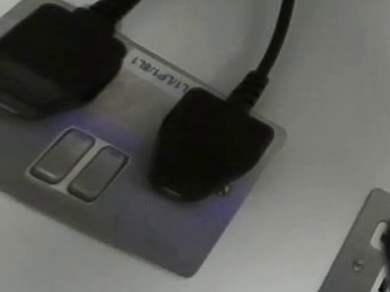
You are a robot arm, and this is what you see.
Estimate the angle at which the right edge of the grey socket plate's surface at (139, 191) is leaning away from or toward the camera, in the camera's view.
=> away from the camera by 11 degrees
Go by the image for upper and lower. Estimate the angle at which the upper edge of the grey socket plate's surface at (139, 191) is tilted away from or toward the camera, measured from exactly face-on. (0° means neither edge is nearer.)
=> away from the camera by 14 degrees
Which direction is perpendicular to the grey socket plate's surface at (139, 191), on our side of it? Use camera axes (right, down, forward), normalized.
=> x=0.23, y=-0.28, z=-0.93
